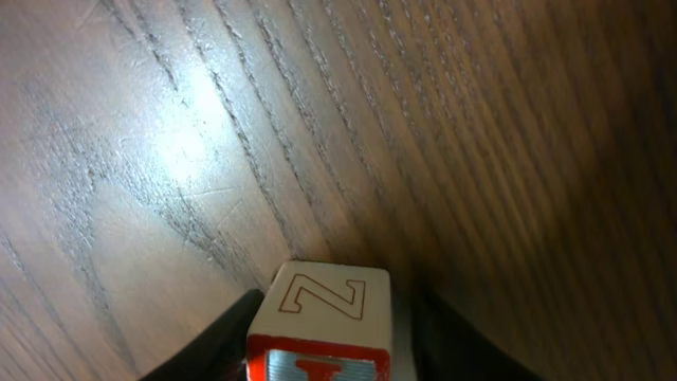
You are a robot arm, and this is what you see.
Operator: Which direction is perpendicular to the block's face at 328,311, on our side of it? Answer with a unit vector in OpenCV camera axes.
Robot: (0.04, -0.92, -0.39)
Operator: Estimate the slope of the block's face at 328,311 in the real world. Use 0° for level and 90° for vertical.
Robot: 85 degrees
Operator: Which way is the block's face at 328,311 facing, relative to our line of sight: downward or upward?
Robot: Up
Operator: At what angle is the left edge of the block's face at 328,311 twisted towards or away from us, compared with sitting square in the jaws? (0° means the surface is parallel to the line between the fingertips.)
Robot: 2 degrees towards
